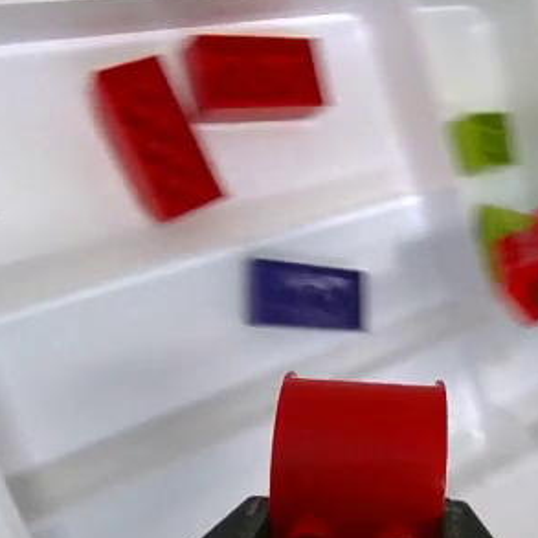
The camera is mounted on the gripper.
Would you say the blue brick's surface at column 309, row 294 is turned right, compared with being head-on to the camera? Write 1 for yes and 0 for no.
1

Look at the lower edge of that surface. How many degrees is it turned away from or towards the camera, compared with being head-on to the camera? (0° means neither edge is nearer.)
towards the camera by 6°

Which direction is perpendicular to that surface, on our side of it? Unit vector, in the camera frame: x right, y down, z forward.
(0.43, -0.12, -0.89)

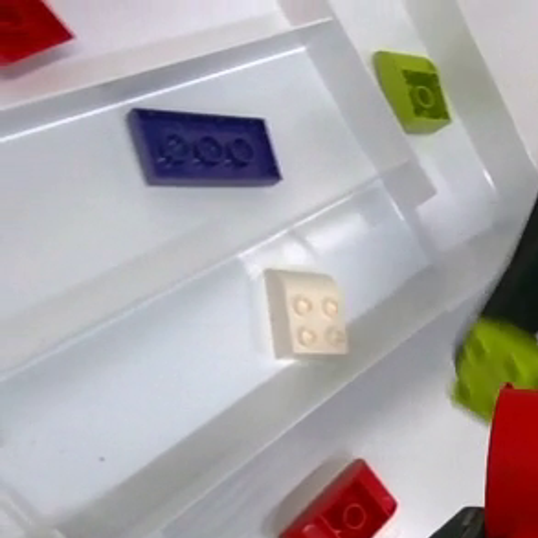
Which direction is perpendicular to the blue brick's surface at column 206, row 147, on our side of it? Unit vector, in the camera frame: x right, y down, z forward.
(0.43, -0.22, -0.88)

